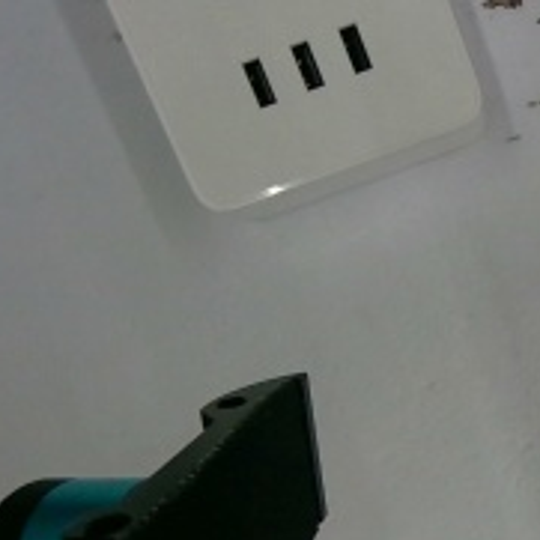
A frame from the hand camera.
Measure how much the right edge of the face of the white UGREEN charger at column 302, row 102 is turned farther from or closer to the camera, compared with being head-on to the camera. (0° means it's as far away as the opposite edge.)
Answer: closer to the camera by 15°
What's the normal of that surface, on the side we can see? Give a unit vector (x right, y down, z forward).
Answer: x=-0.30, y=0.02, z=-0.95
